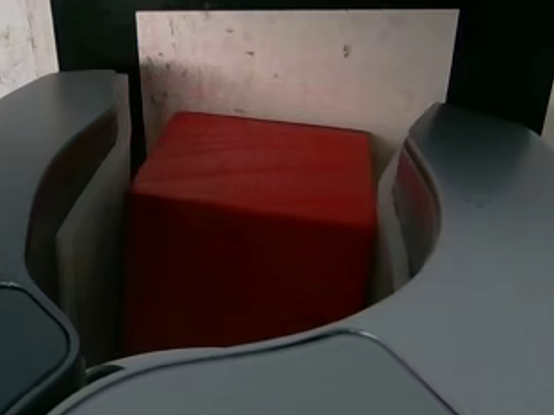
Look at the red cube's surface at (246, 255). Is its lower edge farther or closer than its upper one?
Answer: farther
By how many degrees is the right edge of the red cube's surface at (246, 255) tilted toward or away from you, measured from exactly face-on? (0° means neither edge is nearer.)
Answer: toward by 7°
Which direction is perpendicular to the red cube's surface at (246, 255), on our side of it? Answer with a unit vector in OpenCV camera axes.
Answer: [-0.08, 0.32, -0.95]
